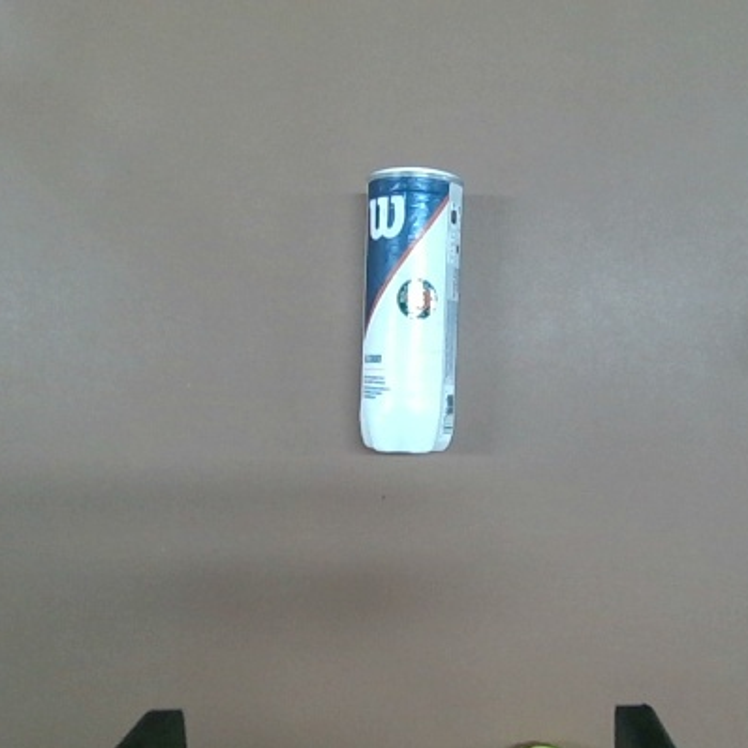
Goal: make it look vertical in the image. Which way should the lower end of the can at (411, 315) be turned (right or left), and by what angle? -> Turn it right by 3 degrees
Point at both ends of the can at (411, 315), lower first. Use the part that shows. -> (404, 453) and (418, 167)
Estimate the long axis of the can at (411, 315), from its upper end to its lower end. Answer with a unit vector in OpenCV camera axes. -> [-0.05, 1.00, 0.04]
